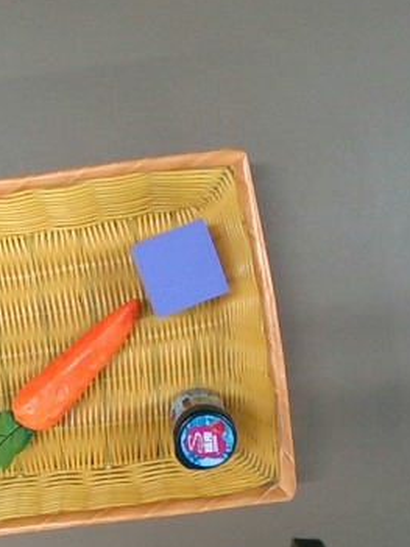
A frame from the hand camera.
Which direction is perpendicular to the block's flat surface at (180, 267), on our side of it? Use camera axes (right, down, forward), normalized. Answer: [0.09, -0.02, -1.00]
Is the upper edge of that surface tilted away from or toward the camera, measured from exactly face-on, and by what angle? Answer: 2° away from the camera.
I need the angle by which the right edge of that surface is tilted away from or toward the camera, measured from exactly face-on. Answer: 3° away from the camera.
